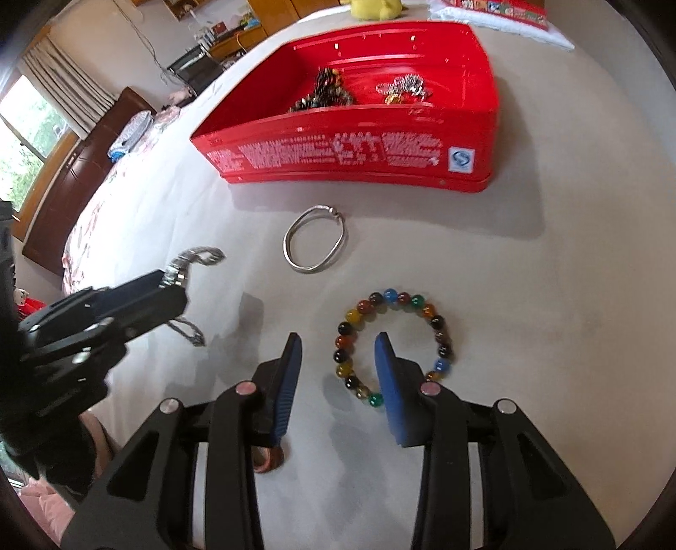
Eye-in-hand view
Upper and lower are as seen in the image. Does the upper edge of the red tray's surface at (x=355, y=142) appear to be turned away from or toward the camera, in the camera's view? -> toward
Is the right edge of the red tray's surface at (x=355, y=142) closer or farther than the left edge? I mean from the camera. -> closer
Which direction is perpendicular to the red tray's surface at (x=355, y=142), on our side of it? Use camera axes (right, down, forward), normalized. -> [-0.29, 0.90, -0.32]
